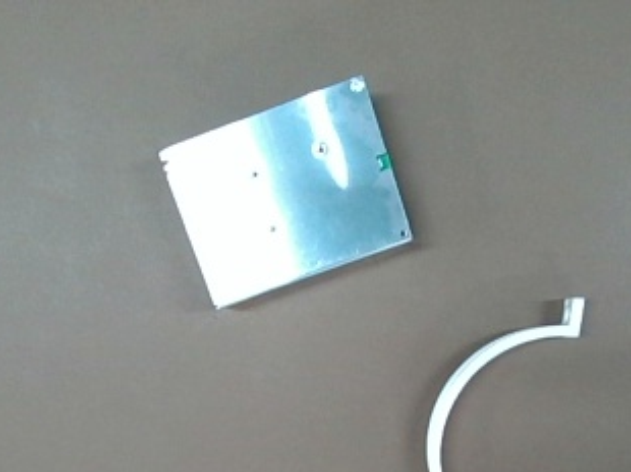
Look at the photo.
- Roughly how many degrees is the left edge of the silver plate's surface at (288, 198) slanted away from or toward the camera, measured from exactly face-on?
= Away by 4 degrees
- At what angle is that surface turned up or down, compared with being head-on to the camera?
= Up by 5 degrees
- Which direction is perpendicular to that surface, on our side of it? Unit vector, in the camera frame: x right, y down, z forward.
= [-0.04, -0.05, -1.00]
